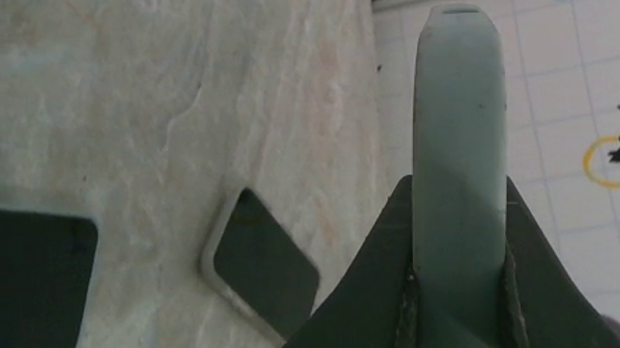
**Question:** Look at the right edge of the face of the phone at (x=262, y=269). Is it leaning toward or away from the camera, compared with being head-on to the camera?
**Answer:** away from the camera

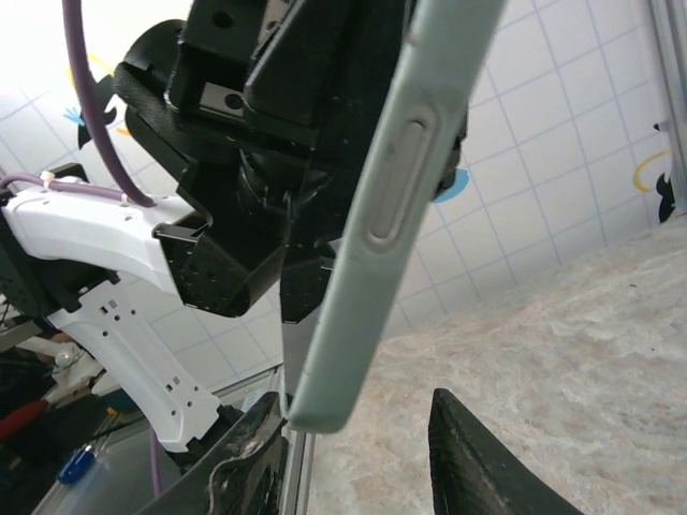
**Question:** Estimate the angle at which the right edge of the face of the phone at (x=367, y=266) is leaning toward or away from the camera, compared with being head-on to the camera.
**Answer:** 0 deg

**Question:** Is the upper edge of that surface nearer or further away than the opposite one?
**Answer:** nearer

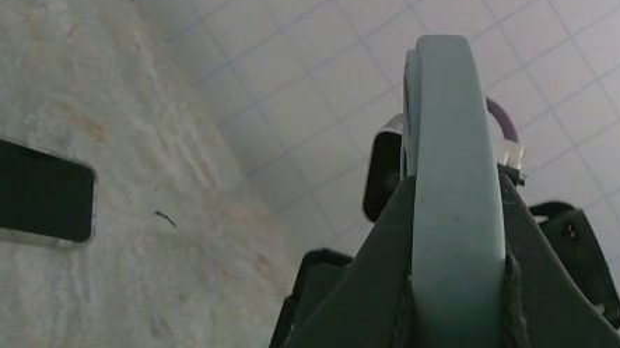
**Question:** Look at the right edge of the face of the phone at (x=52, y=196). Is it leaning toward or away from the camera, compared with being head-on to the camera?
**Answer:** away from the camera

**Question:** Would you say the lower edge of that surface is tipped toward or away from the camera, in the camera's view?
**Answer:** toward the camera

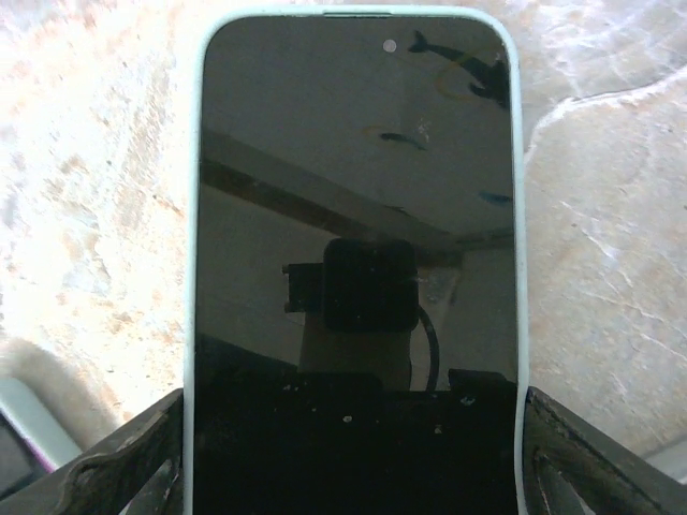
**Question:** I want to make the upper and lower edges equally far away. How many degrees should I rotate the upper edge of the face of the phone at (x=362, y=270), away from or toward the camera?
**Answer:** turn it toward the camera by 3 deg

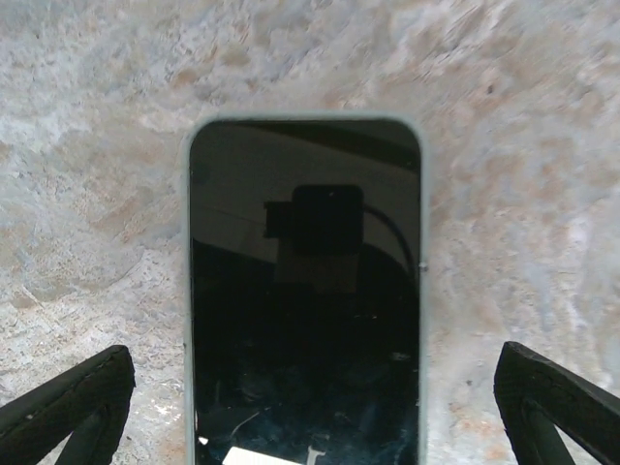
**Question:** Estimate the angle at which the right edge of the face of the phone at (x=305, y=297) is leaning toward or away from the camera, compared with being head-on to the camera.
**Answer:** toward the camera by 2 deg

